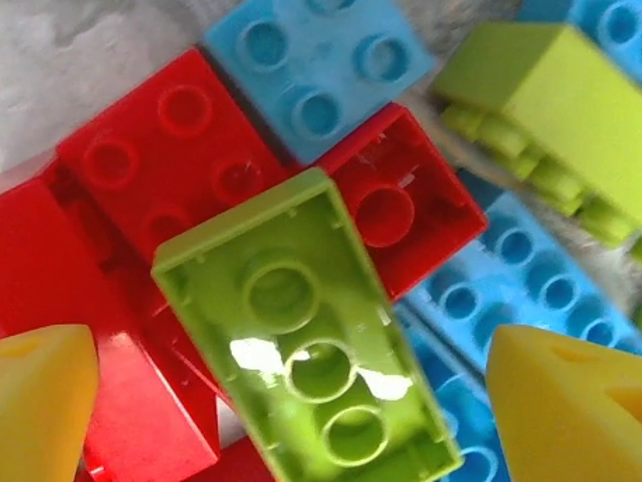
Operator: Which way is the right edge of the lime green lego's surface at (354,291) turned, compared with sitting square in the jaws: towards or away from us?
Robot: Away
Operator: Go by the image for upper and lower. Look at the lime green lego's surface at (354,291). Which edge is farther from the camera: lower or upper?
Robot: Lower
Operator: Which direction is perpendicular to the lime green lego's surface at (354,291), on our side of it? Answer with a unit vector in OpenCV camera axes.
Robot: (0.21, 0.40, -0.89)
